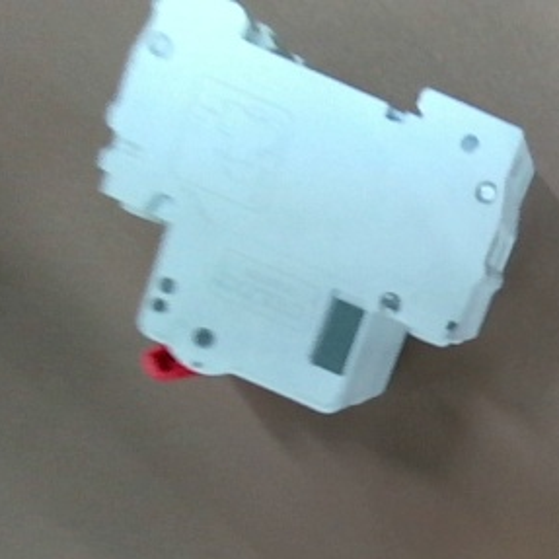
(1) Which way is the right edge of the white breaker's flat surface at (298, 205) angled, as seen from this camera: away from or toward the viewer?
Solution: toward the viewer
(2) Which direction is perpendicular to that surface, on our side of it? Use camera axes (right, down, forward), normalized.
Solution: (-0.36, -0.03, -0.93)
